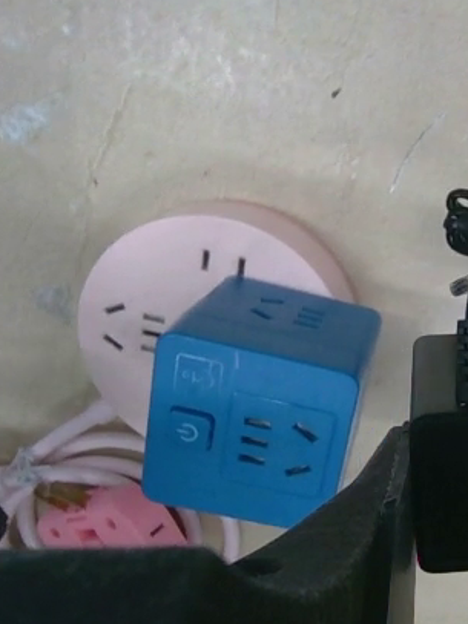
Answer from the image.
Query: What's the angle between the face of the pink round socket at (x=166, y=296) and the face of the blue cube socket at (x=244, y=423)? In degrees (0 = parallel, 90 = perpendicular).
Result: 1 deg
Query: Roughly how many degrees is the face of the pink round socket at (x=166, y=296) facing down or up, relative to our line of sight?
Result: 19 deg down
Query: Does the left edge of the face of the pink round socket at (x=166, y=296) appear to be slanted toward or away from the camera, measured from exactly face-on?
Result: away
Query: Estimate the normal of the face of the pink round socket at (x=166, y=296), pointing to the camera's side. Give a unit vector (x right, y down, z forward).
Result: x=-0.30, y=0.32, z=-0.90
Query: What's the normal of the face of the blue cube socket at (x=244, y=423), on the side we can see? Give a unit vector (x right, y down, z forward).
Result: x=-0.31, y=0.30, z=-0.90
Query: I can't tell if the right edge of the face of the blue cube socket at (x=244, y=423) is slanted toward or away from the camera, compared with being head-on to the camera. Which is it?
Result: toward
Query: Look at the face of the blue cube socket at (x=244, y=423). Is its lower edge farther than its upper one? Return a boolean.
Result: true
